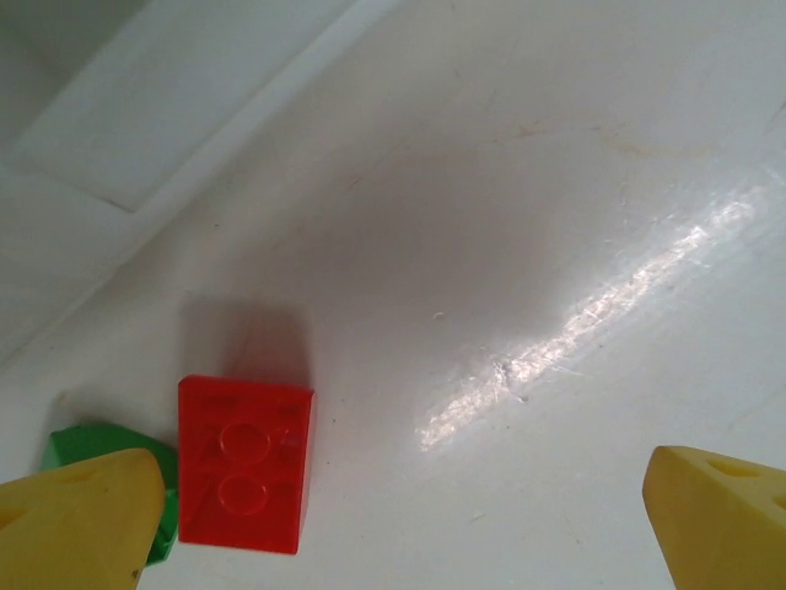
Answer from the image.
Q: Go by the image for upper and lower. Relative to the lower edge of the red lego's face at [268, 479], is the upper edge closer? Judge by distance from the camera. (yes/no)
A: Yes.
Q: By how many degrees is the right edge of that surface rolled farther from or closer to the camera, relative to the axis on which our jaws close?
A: 3 degrees farther from the camera.
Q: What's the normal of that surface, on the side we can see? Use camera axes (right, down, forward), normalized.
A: (0.05, 0.27, -0.96)
